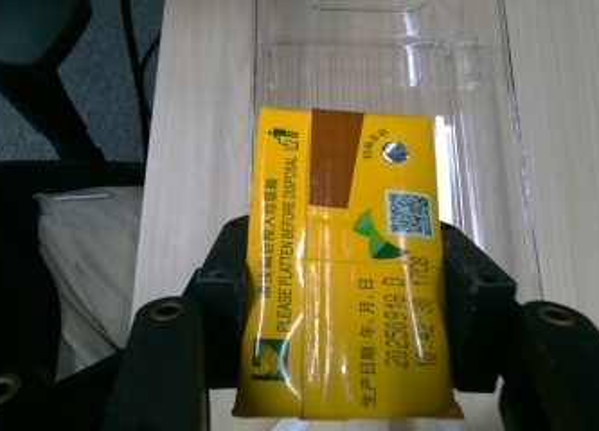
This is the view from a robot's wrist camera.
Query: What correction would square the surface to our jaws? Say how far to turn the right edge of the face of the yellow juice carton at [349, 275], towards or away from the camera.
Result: turn it 1° away from the camera
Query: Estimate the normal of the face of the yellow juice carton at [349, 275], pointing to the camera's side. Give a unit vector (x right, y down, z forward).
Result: [-0.01, -0.28, -0.96]
